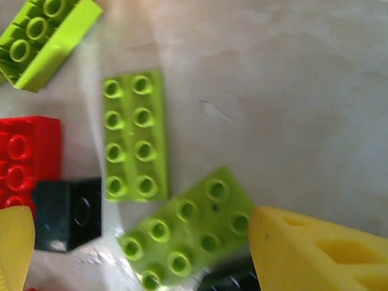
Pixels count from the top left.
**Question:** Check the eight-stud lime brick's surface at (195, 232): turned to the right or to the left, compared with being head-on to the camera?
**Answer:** Left.

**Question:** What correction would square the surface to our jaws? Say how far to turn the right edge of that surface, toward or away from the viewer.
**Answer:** Turn it away from the viewer by 25 degrees.

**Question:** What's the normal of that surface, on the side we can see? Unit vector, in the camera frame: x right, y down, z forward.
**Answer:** [-0.26, -0.10, -0.96]

